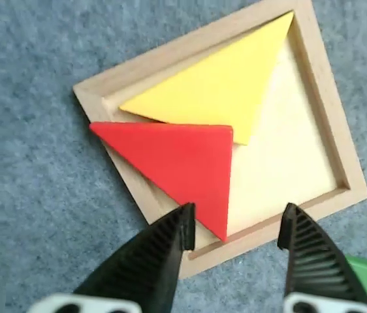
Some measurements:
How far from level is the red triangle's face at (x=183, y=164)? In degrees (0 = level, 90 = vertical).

9°

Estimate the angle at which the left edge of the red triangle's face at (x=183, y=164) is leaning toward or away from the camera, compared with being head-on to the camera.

away by 6°

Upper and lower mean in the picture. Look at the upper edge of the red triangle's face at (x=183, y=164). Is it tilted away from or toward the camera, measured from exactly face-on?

toward

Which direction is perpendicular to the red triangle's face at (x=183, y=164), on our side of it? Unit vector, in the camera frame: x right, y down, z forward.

x=-0.10, y=0.37, z=-0.92

